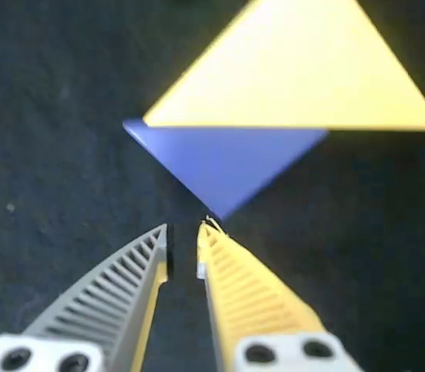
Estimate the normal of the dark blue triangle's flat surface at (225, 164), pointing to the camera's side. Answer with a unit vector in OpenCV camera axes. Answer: x=0.05, y=0.38, z=-0.92
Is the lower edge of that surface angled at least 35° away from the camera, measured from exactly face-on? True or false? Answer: false
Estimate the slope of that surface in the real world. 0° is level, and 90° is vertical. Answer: 0°
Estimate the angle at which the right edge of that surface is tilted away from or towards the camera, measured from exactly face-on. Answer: 5° away
